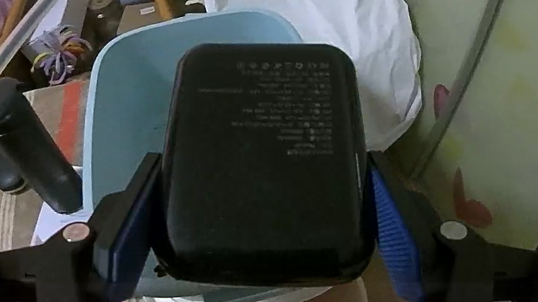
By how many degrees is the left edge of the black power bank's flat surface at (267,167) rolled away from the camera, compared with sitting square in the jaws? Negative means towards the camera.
2
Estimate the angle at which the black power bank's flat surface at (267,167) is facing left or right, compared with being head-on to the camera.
Left by 1°
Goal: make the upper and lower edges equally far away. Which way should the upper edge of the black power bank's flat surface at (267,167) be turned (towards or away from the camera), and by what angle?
Turn it towards the camera by 17°
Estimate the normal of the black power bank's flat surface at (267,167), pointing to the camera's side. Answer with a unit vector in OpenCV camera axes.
x=-0.02, y=-0.33, z=-0.95
